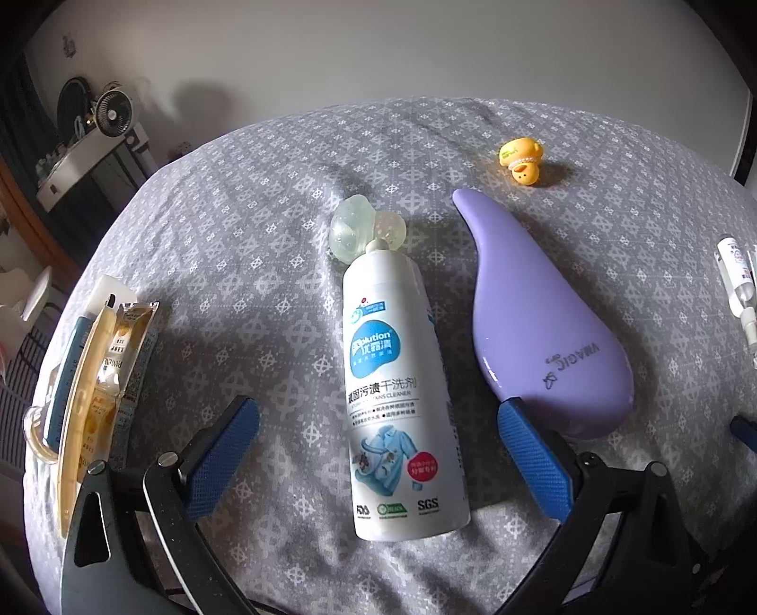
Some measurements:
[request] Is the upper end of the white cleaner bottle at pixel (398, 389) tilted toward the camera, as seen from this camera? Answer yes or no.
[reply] no
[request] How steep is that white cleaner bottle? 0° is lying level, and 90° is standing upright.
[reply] 1 deg
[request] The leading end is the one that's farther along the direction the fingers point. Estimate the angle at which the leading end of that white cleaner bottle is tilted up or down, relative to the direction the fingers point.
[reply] up by 41 deg
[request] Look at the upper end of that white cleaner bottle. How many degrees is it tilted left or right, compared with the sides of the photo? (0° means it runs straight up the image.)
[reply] left by 8 deg
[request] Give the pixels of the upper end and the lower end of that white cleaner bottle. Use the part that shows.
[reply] (375, 239) and (417, 538)
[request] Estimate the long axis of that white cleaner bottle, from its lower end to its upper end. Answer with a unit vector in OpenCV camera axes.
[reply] (-0.11, -0.82, 0.57)
